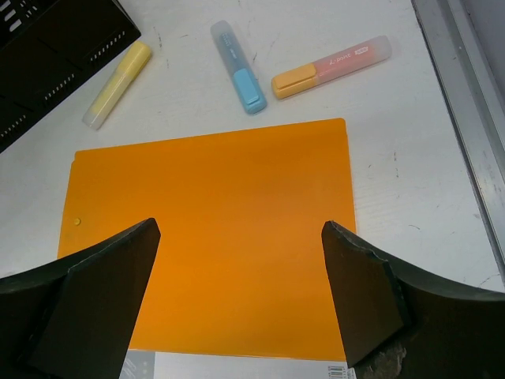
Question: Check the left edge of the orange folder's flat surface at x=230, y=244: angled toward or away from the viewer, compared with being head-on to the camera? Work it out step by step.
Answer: Normal (right, down, forward): [-0.24, -0.26, -0.94]
Result: away

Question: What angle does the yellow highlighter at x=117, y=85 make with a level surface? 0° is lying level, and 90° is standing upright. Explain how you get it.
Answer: Ends: lower x=88, y=125; upper x=146, y=44
Axis, upper to lower (right, down, forward): [-0.60, 0.80, 0.03]
Up: [-0.24, -0.25, -0.94]
Result: 5 degrees

